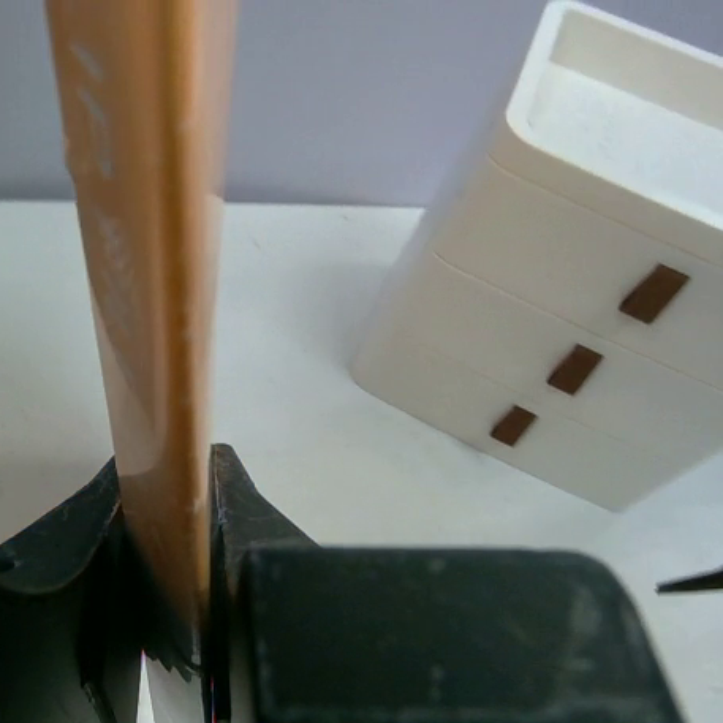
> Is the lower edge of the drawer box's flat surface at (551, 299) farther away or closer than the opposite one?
farther away
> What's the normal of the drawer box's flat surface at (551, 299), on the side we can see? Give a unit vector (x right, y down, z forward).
x=-0.26, y=0.63, z=-0.73
